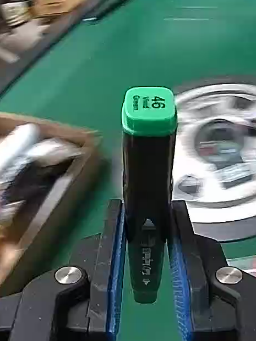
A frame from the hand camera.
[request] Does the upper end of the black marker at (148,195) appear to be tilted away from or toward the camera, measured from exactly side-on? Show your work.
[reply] Ends: upper (150,86); lower (145,303)
Axis, lower to upper (right, down, forward): (-0.02, -0.75, -0.67)
Result: toward
